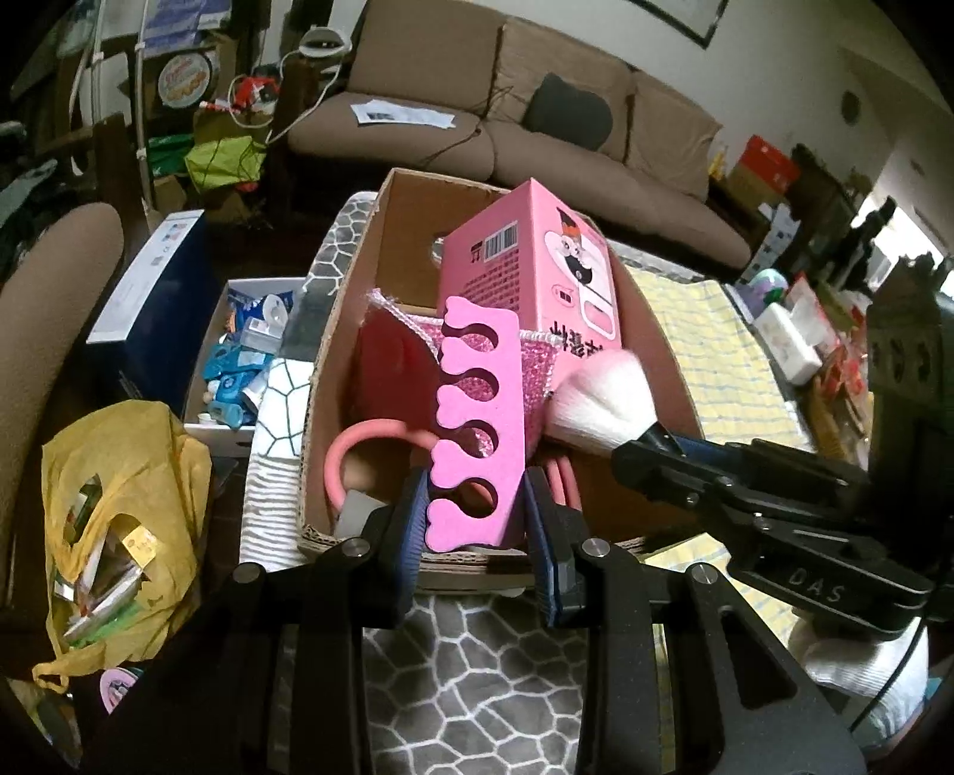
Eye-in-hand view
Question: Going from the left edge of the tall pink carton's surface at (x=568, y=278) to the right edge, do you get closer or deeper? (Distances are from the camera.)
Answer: Deeper

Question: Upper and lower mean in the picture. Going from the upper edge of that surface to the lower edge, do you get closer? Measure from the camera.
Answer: Yes

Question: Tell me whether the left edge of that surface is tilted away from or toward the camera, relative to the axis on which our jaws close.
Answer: Toward the camera

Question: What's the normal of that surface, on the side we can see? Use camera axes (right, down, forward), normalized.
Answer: [0.64, -0.19, -0.75]

